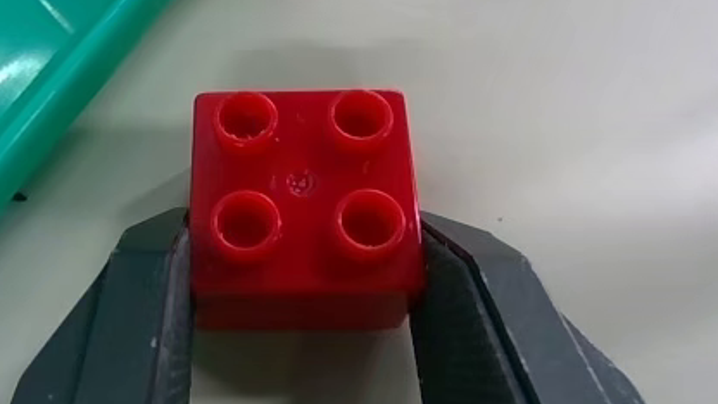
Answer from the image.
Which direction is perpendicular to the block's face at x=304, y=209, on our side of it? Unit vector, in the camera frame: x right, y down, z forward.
(0.09, -0.42, -0.91)
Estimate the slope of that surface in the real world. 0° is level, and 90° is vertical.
3°.
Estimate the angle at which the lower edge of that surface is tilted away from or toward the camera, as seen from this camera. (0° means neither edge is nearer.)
24° toward the camera.
